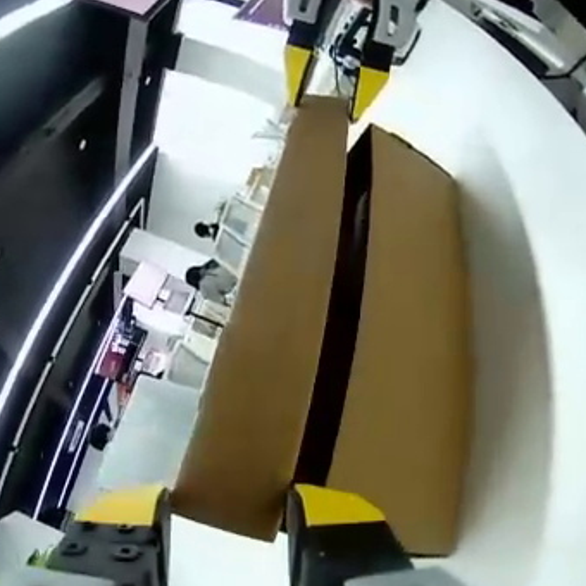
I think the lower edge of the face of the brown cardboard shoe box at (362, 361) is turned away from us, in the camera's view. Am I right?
No
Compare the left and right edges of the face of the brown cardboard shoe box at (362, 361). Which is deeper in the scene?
The right edge
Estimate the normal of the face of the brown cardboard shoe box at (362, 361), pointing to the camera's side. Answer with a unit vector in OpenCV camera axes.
x=0.49, y=-0.40, z=-0.78
